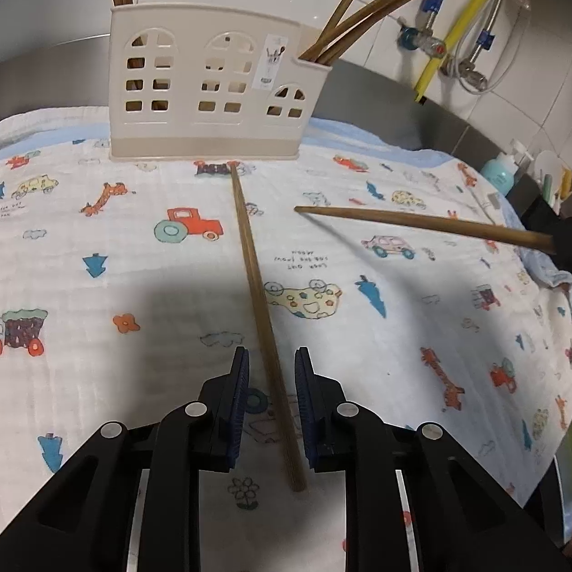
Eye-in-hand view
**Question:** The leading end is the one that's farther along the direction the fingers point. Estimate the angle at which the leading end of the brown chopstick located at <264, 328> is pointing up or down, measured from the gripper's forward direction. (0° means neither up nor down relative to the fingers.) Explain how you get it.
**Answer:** Ends: upper <232, 163>; lower <299, 491>
Axis, lower to upper (right, down, forward): x=-0.22, y=-0.82, z=0.52
Fingers: x=-0.06, y=-0.27, z=0.96
Result: 42° up

